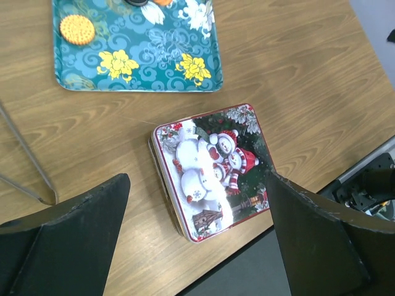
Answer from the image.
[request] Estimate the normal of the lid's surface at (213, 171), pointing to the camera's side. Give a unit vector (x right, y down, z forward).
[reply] [0.31, -0.17, -0.94]
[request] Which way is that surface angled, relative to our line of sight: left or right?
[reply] Right
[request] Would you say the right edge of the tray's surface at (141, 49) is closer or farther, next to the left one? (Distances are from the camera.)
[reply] Farther
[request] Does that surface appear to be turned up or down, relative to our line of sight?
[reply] Up
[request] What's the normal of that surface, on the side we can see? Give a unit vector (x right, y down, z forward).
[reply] [0.33, -0.17, -0.93]
